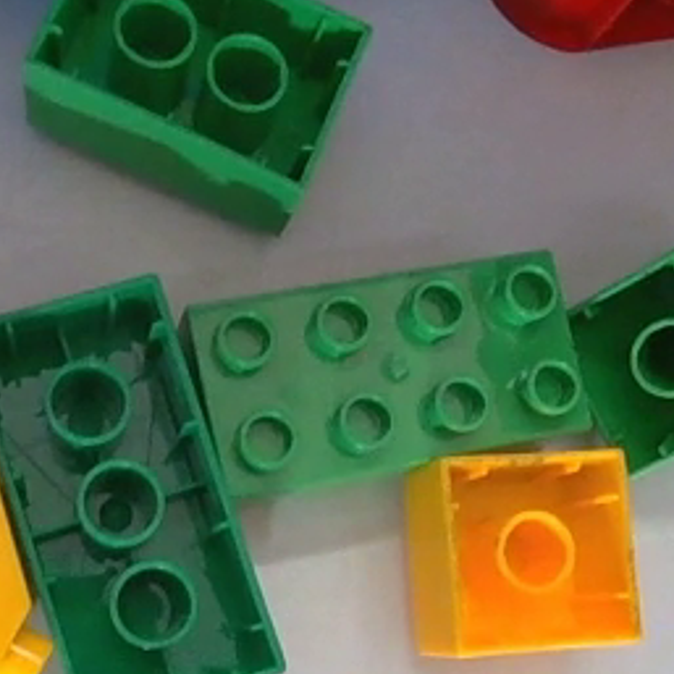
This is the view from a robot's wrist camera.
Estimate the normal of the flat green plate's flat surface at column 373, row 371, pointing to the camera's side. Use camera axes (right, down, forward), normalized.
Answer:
(0.25, -0.28, -0.93)
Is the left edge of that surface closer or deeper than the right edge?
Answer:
Closer.
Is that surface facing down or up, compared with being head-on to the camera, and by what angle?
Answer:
Up by 15°.
